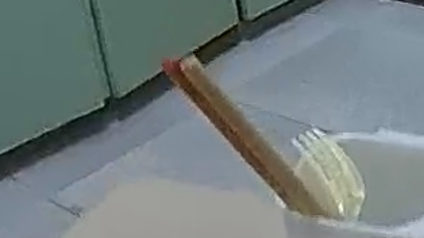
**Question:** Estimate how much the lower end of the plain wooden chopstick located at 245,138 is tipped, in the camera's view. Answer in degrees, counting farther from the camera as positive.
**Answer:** 38

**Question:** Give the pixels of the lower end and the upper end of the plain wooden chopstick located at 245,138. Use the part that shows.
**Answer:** 320,221 and 171,54

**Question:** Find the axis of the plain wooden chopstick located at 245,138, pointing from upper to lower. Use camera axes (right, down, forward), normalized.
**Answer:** x=0.56, y=0.61, z=0.56

